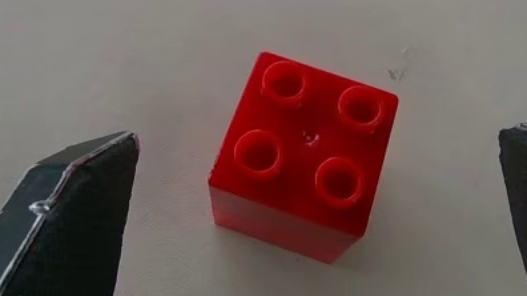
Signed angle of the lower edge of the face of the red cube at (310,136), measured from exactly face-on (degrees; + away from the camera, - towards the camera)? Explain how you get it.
Normal (right, down, forward): x=-0.01, y=-0.30, z=-0.96
Result: -18
